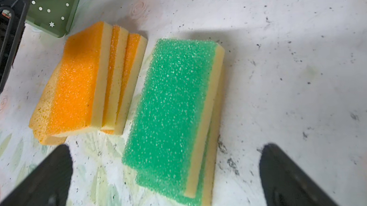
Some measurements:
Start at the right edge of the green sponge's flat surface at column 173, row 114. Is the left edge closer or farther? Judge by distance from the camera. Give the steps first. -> Normal (right, down, forward): [-0.52, -0.21, -0.83]
Result: farther
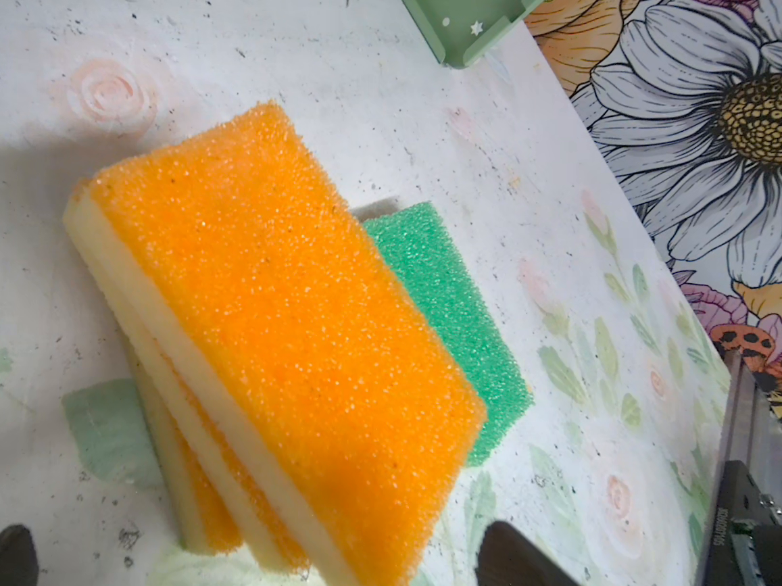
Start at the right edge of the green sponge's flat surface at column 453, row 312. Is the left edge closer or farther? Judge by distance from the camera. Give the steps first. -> Normal (right, down, forward): [0.69, -0.35, -0.63]
Result: closer
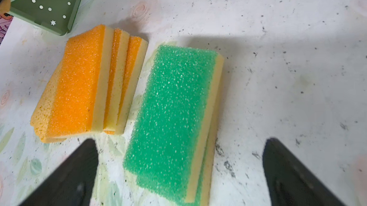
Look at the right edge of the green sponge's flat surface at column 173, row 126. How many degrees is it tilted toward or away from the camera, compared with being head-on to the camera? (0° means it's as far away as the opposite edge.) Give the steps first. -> Normal (right, down, forward): [-0.49, -0.16, -0.86]
Result: 32 degrees toward
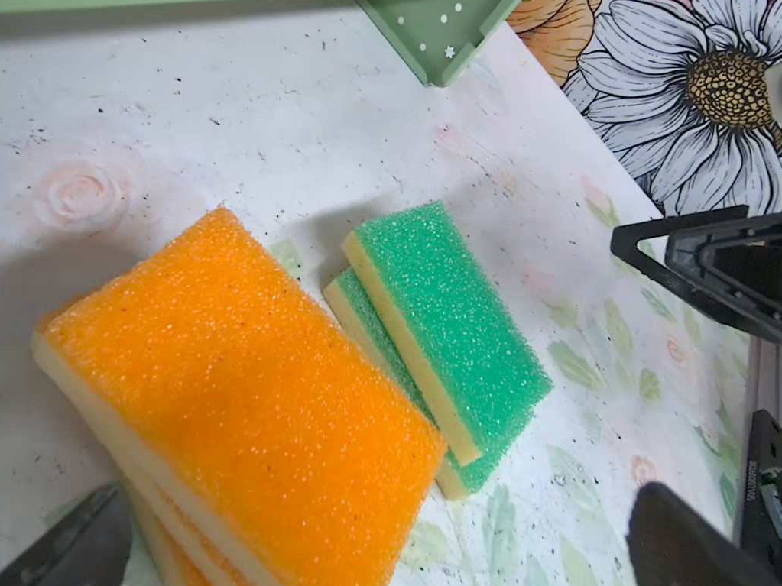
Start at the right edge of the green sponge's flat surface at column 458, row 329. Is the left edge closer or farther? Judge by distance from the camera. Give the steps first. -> Normal (right, down, forward): [0.54, -0.46, -0.71]
Result: closer
